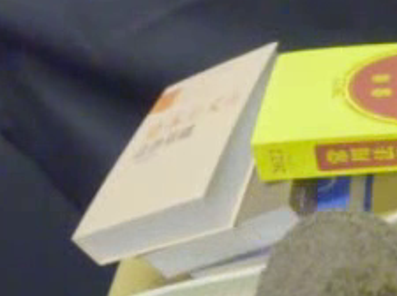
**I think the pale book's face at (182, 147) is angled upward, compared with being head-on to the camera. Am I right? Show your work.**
Normal (right, down, forward): x=-0.55, y=-0.73, z=-0.40
Result: yes

